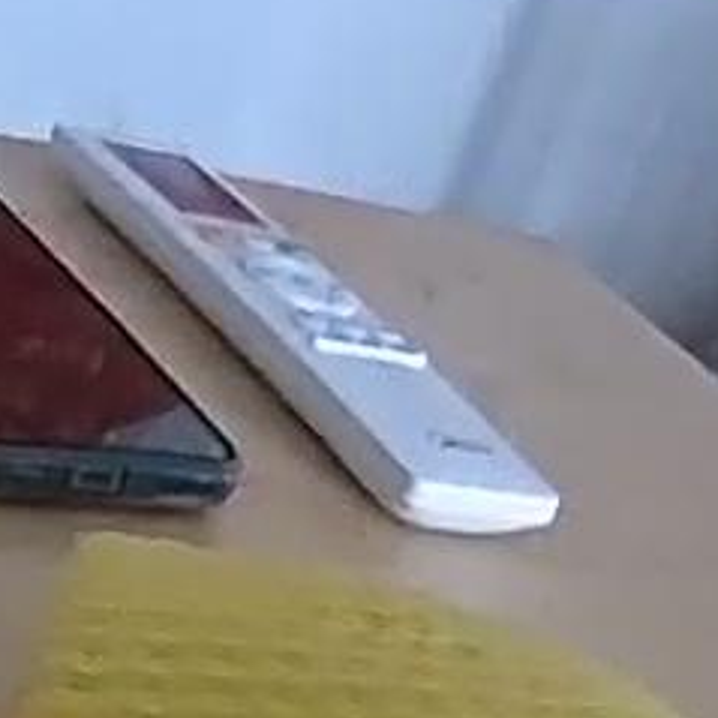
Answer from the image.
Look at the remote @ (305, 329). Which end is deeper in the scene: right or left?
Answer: left
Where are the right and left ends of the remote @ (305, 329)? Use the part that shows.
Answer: (530, 547) and (69, 122)
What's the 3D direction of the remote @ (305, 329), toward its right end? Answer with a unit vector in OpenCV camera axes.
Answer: [0.57, 0.51, -0.65]
